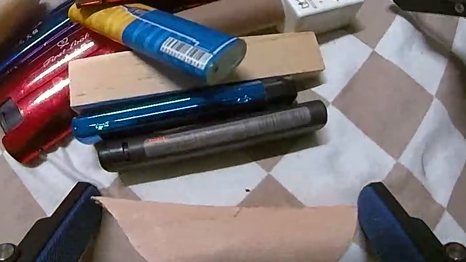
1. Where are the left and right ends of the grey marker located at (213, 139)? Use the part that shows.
(98, 160) and (328, 114)
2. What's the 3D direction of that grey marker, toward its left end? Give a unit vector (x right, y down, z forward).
[-0.97, 0.20, -0.10]
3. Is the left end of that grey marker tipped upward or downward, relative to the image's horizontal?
Down
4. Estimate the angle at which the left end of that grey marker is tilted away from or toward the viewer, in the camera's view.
Toward by 2°
